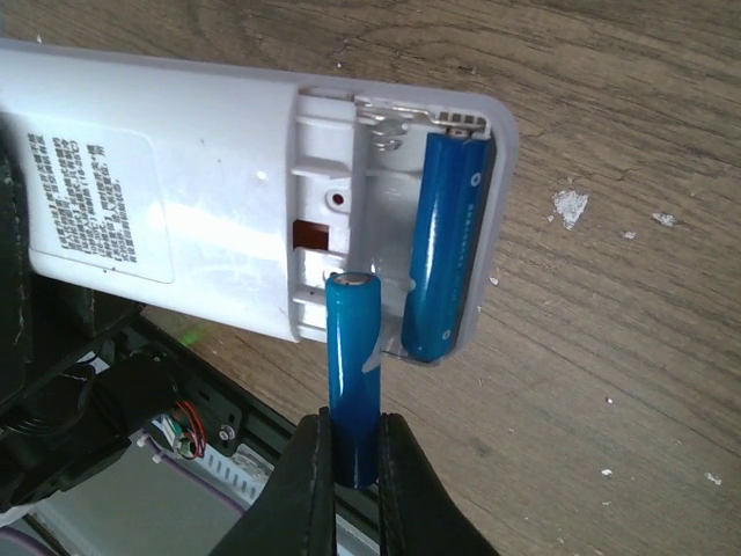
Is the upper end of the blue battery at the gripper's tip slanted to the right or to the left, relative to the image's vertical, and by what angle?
1 degree left

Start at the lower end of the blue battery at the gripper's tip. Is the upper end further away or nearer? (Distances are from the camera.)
nearer

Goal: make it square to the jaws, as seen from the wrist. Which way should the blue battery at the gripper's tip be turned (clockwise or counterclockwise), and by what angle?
0 degrees

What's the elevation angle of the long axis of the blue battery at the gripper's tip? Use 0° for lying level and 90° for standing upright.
3 degrees

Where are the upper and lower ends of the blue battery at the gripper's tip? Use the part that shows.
column 353, row 272 and column 356, row 488

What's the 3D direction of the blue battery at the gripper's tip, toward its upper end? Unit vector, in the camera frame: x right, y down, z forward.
[0.00, -0.96, -0.27]

